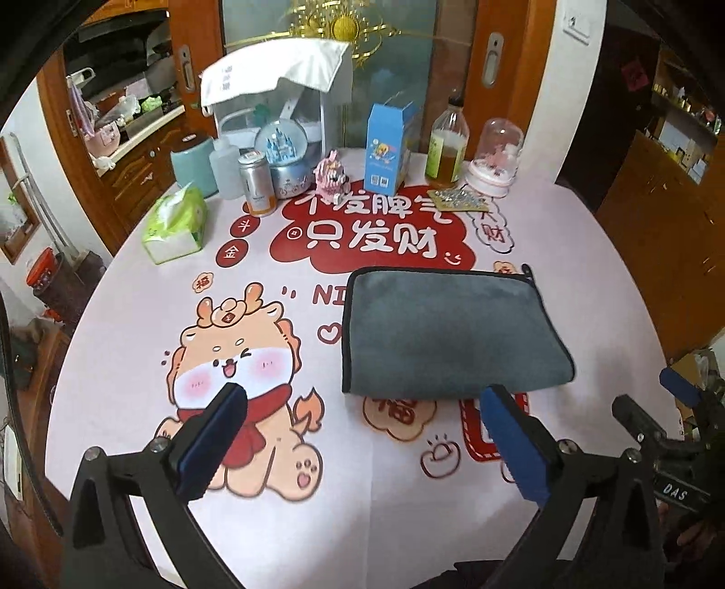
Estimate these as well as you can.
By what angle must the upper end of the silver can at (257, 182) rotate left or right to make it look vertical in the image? Turn it right by 12°
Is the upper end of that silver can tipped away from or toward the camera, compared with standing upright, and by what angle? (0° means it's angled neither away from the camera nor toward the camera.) Away from the camera by 8°
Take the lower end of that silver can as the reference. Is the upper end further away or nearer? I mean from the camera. Nearer
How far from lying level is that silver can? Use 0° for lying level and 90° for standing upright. 82°
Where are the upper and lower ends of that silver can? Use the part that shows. (250, 150) and (264, 215)
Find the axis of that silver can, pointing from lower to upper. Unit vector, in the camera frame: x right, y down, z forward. (-0.01, -0.70, -0.72)
